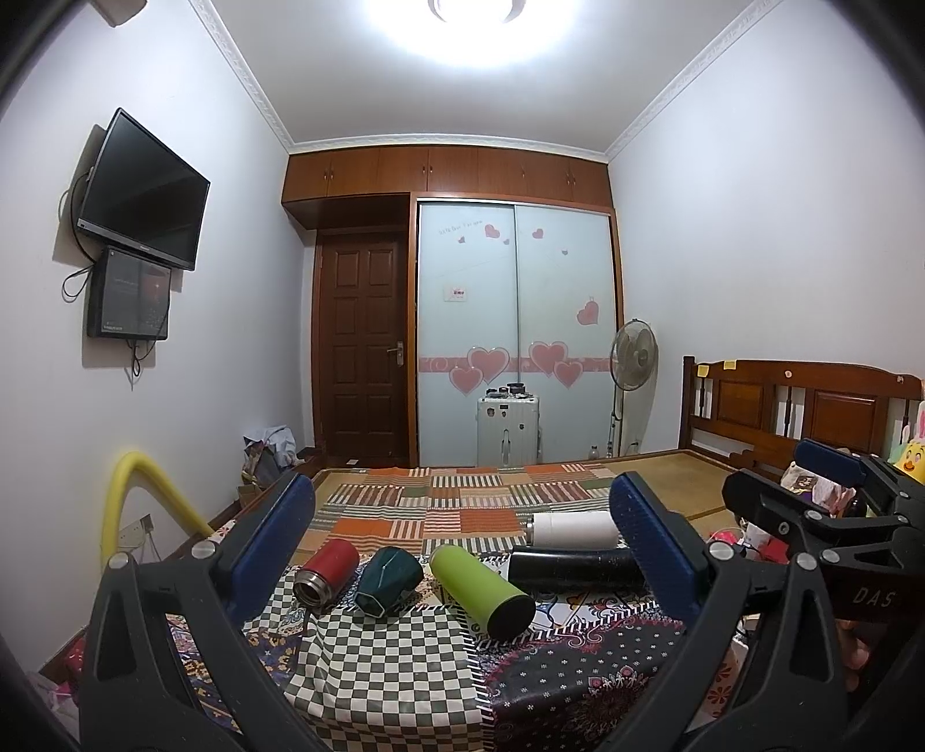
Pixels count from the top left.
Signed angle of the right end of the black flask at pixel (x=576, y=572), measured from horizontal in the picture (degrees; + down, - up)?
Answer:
-2
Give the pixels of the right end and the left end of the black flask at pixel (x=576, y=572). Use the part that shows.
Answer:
(x=645, y=567) and (x=506, y=572)
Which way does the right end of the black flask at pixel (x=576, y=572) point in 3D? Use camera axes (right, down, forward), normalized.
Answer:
[0.96, -0.07, -0.28]
